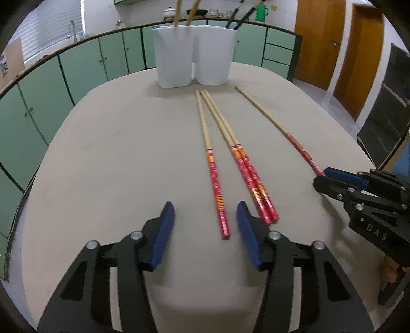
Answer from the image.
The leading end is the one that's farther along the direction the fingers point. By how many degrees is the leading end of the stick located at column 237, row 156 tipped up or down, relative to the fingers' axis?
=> 36° up.
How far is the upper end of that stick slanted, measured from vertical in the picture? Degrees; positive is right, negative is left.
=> -26
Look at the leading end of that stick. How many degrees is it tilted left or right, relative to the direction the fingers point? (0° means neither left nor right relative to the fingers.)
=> 17° left.
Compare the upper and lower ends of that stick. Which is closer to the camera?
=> Lower.
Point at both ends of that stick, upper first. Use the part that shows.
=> column 201, row 90 and column 268, row 224
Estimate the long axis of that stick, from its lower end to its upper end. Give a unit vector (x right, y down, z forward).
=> x=-0.23, y=-0.76, z=0.61
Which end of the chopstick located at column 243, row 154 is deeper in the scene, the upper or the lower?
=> Upper.
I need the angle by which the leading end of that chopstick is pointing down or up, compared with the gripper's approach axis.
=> 36° up.
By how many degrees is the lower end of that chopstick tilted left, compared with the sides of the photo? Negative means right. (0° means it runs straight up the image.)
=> -29
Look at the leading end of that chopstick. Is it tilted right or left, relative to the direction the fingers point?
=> Left.
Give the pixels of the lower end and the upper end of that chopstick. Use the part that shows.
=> column 276, row 220 and column 204, row 90
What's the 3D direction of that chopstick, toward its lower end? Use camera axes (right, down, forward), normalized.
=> x=0.25, y=0.75, z=-0.61
